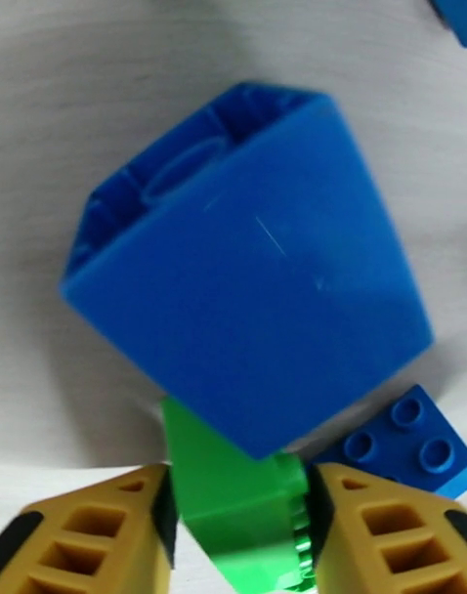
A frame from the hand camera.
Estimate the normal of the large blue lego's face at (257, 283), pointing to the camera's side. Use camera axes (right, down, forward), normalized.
(0.23, 0.48, -0.85)

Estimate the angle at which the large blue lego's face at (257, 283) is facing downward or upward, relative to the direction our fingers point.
1° downward.

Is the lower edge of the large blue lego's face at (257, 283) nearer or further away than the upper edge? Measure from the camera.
Further away.

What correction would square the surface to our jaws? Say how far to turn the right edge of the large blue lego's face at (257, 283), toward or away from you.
Turn it 13° toward me.

